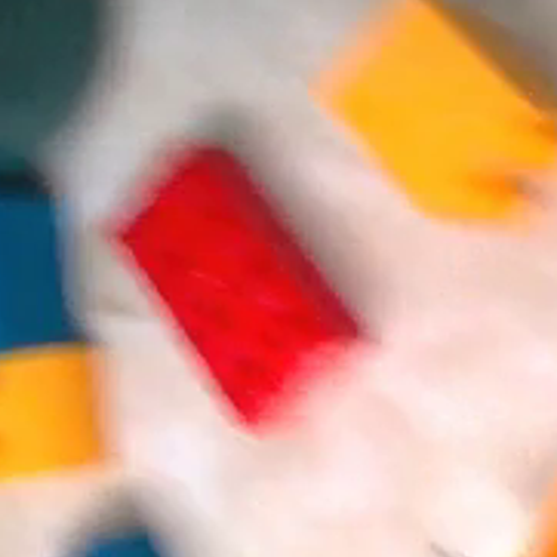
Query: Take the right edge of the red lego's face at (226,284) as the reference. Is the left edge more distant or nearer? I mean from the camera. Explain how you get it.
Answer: Normal (right, down, forward): x=-0.56, y=0.00, z=-0.83
Result: More distant
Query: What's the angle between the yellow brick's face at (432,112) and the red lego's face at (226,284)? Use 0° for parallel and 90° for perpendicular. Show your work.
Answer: Normal (right, down, forward): x=-0.58, y=0.01, z=-0.81
Other normal: x=-0.56, y=0.00, z=-0.83
Result: 2°
